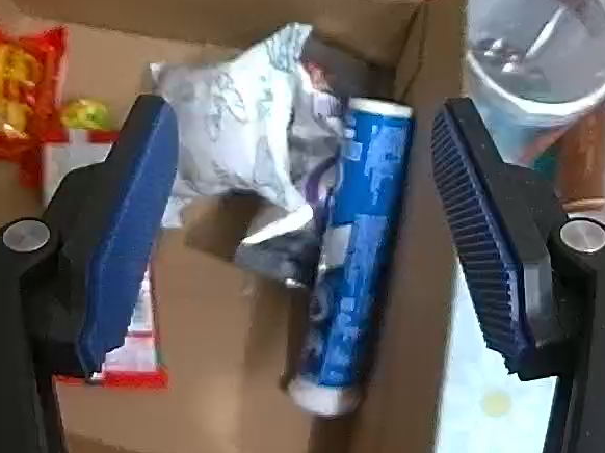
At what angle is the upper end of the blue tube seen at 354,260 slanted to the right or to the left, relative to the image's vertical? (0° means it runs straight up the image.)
To the right by 11°

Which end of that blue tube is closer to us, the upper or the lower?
The upper end

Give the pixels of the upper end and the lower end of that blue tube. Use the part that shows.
384,99 and 320,418

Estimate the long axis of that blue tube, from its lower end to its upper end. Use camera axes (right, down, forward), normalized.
(0.17, -0.96, -0.24)

